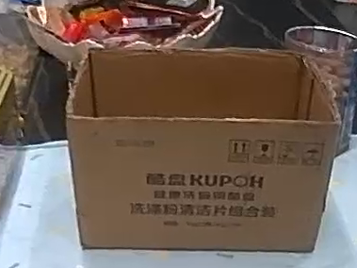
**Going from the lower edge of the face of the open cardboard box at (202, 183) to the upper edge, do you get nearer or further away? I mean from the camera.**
Nearer

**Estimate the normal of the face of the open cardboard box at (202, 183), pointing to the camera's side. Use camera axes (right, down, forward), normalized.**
[-0.02, 0.54, -0.84]

